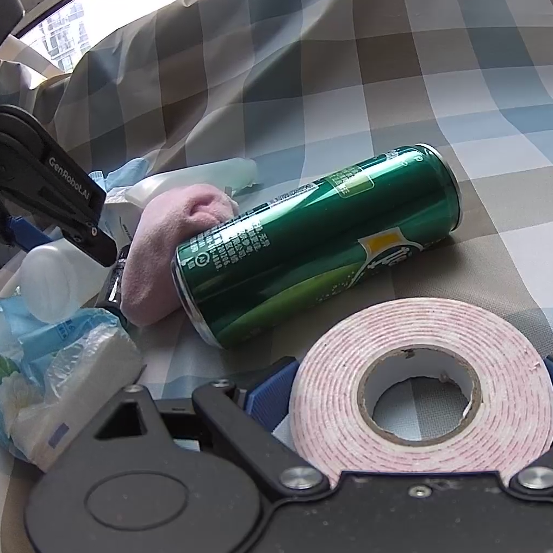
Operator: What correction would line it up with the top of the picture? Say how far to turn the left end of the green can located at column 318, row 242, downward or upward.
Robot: turn it up by 27°
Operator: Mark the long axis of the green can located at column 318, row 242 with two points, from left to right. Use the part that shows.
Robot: column 186, row 312 and column 455, row 177
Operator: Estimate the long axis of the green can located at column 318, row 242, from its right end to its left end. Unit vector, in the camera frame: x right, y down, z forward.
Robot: x=-0.89, y=0.45, z=-0.05
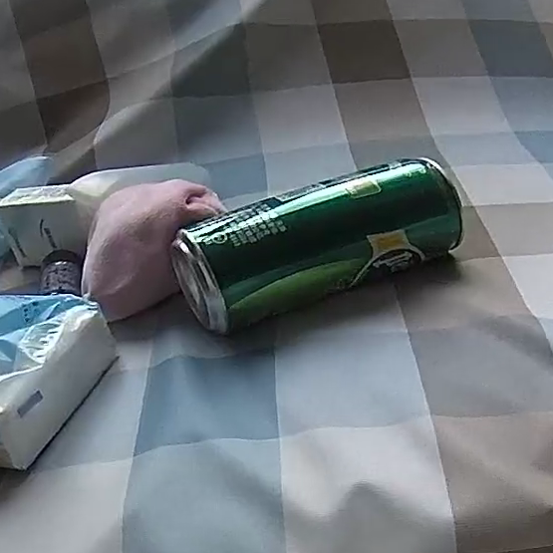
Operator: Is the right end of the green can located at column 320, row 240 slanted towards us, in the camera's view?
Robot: no
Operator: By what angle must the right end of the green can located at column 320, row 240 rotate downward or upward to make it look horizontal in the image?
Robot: turn it down by 20°
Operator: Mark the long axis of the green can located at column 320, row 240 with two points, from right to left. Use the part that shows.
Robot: column 459, row 195 and column 183, row 294
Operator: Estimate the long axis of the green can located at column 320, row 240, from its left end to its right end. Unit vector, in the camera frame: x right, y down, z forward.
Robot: x=0.88, y=-0.37, z=0.31
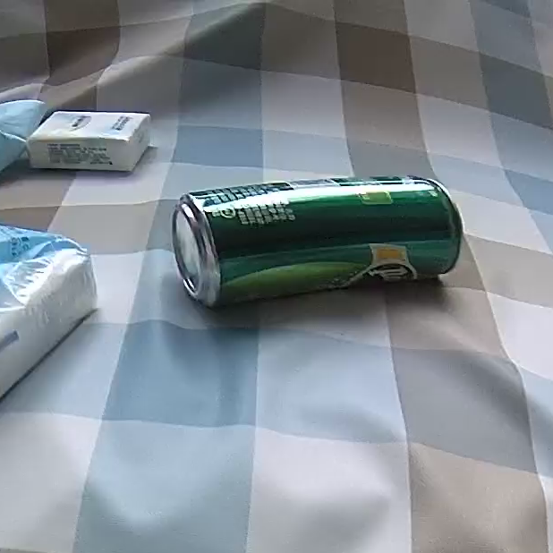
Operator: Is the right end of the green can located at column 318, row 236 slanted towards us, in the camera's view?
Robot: no
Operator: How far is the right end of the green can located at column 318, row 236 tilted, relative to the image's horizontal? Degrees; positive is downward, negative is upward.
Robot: -8
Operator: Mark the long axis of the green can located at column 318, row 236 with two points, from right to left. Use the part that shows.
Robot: column 461, row 222 and column 176, row 261
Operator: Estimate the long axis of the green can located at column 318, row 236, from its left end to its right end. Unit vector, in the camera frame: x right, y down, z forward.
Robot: x=0.91, y=-0.20, z=0.37
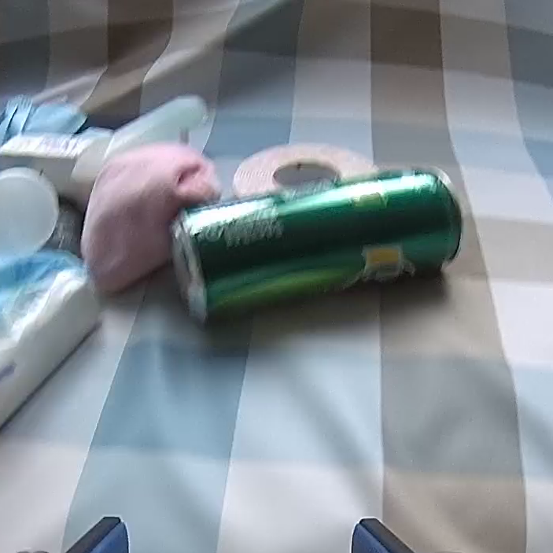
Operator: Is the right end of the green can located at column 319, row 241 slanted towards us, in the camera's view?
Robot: no
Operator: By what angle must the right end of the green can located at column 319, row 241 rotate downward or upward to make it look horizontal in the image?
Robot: turn it down by 13°
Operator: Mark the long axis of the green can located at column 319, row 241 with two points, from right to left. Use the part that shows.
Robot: column 461, row 211 and column 177, row 276
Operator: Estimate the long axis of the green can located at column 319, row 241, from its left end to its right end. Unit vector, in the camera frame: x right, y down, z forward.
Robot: x=0.94, y=-0.24, z=0.24
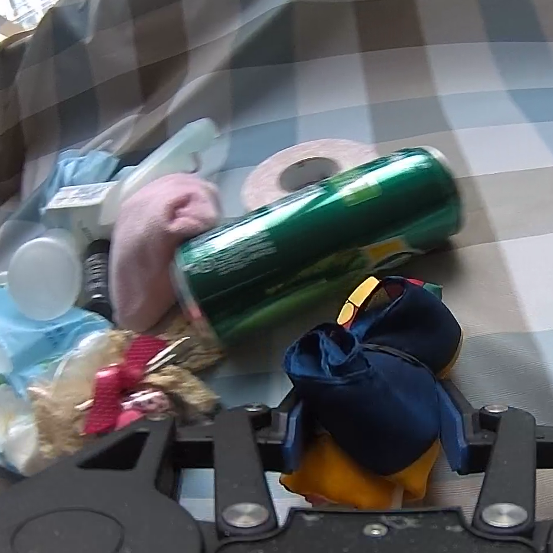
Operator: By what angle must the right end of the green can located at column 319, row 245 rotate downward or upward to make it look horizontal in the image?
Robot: turn it down by 24°
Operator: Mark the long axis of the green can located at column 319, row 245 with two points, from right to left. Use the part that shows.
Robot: column 458, row 186 and column 183, row 308
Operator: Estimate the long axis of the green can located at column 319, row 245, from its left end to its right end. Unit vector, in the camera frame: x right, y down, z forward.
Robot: x=0.91, y=-0.41, z=0.05
